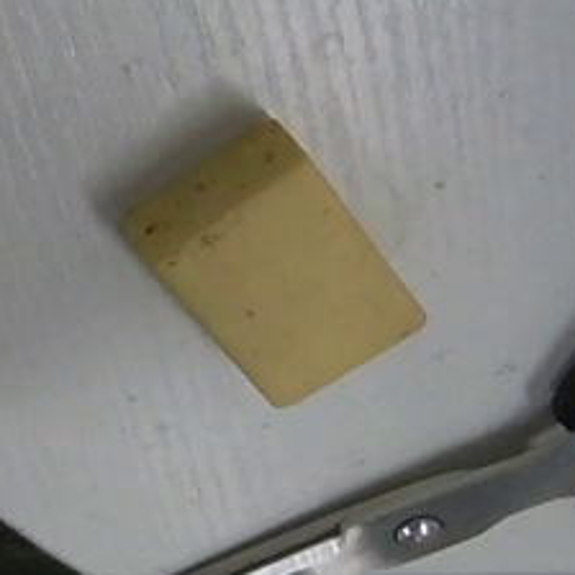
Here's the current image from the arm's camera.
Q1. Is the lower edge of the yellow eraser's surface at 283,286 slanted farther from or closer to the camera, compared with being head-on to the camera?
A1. Farther

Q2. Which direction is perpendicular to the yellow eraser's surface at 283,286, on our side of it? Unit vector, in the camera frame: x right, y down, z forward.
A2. (0.35, 0.53, -0.77)

